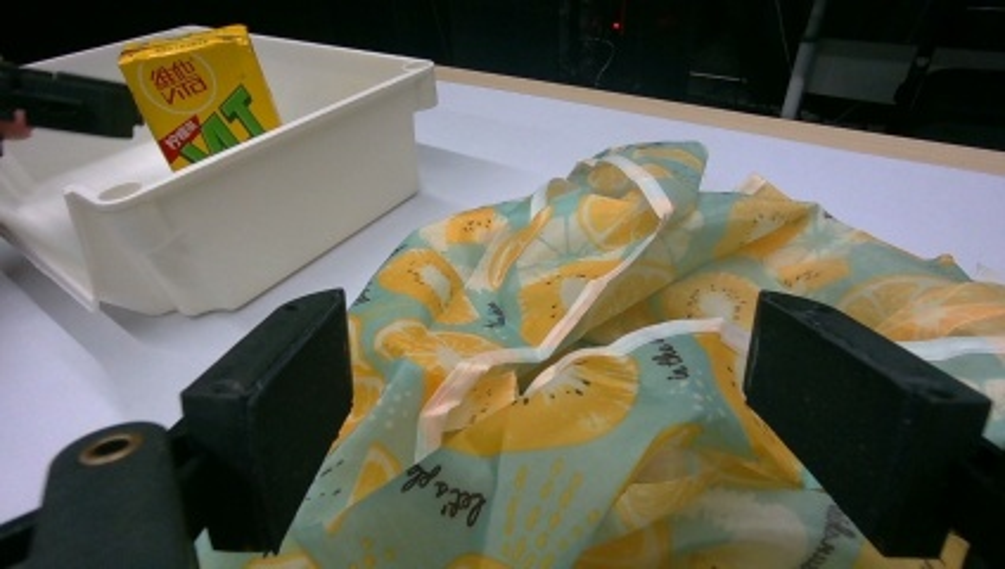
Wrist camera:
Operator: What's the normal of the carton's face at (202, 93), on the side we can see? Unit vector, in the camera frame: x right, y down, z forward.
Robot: [0.47, 0.51, -0.72]
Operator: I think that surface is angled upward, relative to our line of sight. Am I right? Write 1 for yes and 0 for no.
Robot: 0
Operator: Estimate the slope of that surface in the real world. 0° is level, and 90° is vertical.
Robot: 88 deg
